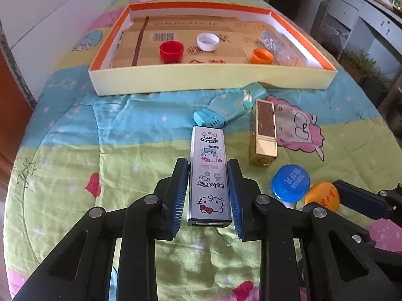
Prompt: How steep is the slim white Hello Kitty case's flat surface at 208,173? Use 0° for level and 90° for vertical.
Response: 9 deg

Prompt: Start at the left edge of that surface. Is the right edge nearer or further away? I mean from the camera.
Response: Further away

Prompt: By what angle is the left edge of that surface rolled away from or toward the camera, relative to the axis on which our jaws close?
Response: 9 deg toward

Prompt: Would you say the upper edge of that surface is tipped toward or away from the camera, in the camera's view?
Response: Away

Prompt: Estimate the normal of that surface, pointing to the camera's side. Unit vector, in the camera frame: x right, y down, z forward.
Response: x=0.14, y=-0.60, z=-0.78

